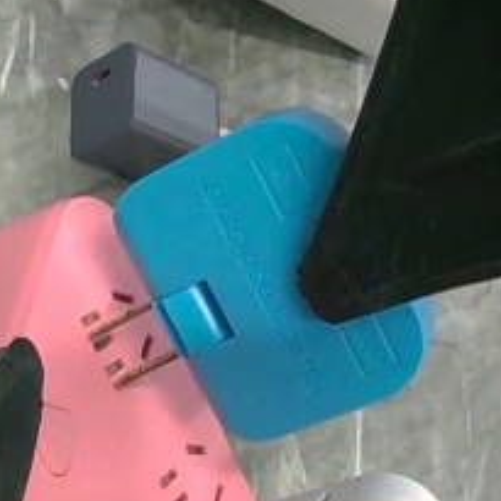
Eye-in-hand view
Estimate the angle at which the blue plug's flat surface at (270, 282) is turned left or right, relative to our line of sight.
Left by 18 degrees
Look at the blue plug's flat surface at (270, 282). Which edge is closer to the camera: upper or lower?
The upper edge
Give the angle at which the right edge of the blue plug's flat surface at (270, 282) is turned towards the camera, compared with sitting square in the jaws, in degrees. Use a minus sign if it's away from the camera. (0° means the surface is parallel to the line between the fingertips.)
14
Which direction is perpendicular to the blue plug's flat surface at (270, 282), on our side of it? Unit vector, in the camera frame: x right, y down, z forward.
[-0.31, 0.24, -0.92]
